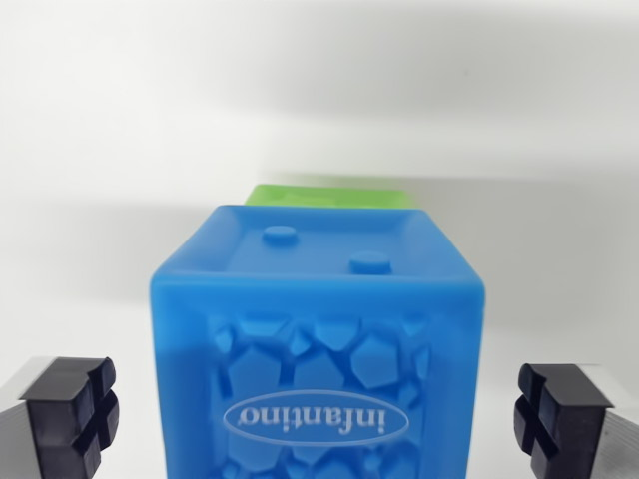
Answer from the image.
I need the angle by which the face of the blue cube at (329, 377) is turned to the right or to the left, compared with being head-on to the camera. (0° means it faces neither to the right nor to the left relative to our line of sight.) 0°
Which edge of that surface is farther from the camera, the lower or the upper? the lower edge
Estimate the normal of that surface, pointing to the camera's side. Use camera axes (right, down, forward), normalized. x=-0.02, y=0.29, z=-0.96
